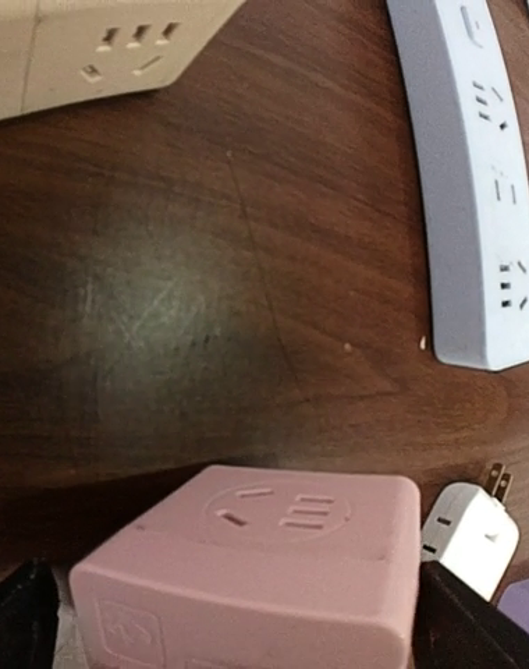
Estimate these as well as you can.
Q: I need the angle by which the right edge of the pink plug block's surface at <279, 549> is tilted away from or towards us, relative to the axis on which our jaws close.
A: 2° towards
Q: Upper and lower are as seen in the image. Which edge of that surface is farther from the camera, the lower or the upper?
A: upper
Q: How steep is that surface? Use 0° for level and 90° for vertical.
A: 86°
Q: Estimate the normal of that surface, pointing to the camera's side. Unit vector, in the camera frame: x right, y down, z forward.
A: x=-0.02, y=-0.99, z=-0.12
